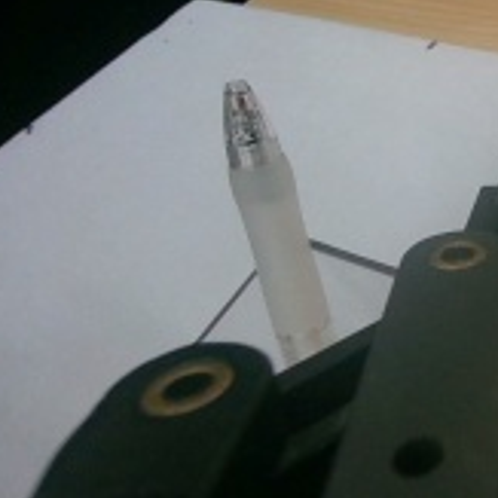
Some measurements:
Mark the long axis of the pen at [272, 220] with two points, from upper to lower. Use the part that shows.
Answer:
[234, 82] and [311, 356]
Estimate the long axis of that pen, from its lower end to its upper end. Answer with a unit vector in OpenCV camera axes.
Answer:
x=-0.26, y=-0.89, z=-0.37
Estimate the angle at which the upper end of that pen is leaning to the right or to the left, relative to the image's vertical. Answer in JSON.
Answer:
{"direction": "left", "degrees": 16}
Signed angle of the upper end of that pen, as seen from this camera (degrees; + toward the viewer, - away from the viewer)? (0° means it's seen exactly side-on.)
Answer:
21
